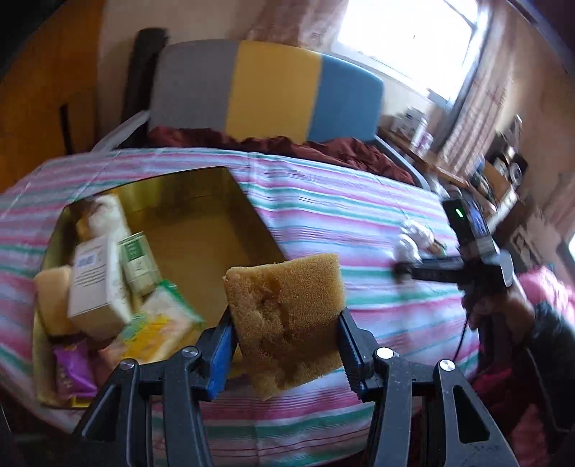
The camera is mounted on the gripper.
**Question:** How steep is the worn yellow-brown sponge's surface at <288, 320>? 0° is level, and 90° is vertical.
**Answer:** 35°

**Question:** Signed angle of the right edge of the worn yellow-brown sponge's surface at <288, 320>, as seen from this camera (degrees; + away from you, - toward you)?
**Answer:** 9

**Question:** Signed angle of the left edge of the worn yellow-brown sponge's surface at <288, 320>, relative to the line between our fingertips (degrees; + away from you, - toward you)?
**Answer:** -8

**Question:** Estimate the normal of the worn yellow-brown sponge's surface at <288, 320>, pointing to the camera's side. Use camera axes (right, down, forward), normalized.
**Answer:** x=0.15, y=-0.21, z=-0.97

